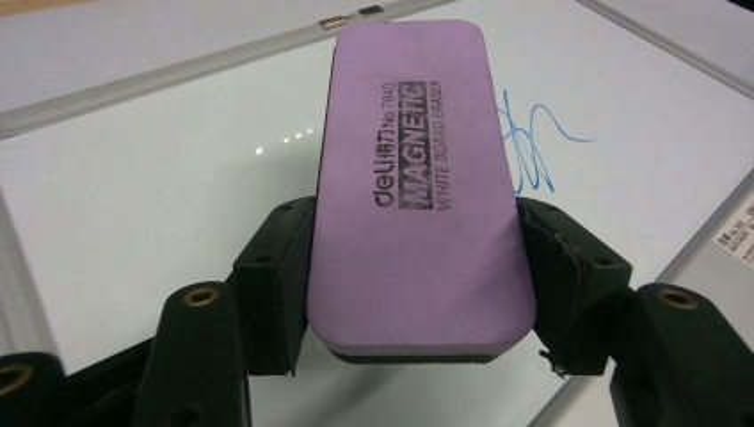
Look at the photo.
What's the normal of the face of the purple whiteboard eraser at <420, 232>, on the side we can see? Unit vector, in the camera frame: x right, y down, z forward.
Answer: [0.02, -0.45, -0.89]
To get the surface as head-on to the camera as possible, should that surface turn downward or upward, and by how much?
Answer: turn it down by 24°
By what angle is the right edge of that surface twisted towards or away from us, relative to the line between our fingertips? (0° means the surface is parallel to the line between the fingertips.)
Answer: away by 1°
